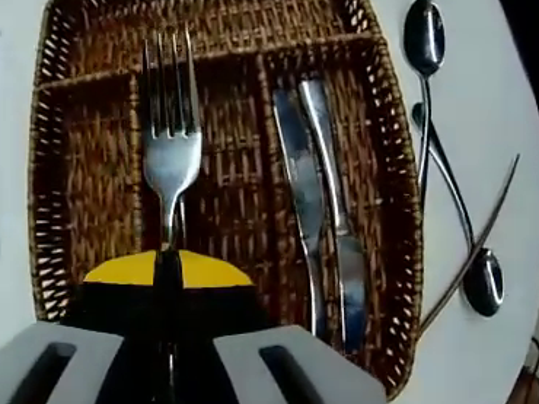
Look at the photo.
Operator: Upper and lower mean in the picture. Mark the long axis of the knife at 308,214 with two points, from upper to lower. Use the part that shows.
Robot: 284,89 and 317,339
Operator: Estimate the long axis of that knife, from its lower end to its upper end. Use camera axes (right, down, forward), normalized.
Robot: [-0.16, -0.99, -0.04]
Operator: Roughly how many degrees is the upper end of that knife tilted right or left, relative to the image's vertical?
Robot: 8° left
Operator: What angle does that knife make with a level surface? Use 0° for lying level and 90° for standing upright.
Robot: 0°
